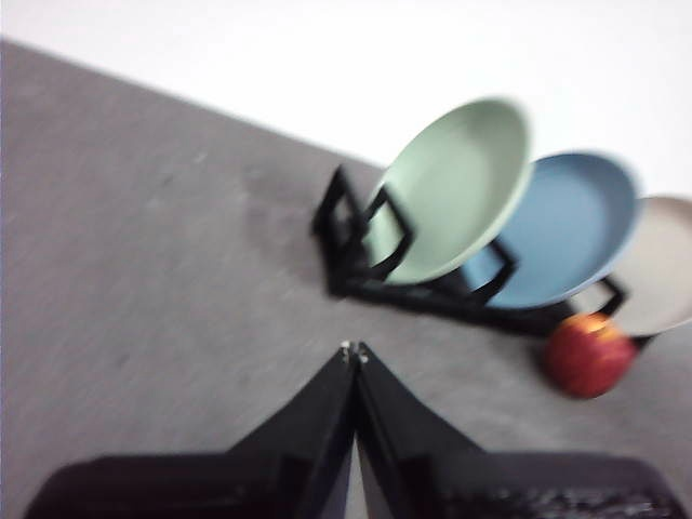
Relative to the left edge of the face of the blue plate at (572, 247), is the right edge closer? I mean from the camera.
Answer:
yes
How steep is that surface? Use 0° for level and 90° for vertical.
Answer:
62°
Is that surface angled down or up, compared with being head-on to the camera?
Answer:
up
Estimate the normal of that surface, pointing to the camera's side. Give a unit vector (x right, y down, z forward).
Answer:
x=-0.63, y=-0.66, z=-0.40
